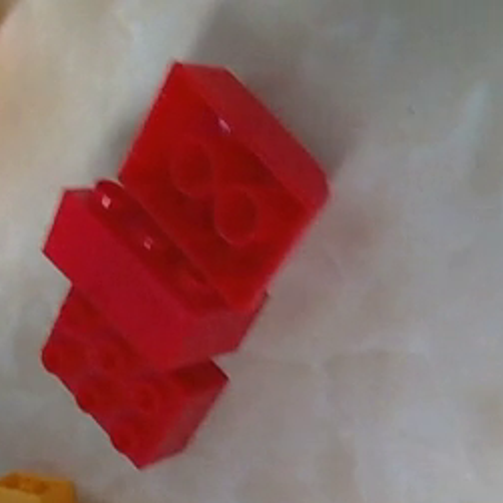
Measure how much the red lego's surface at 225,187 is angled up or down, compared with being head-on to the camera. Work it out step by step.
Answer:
Normal (right, down, forward): x=-0.56, y=0.06, z=-0.83
Result: 0 degrees
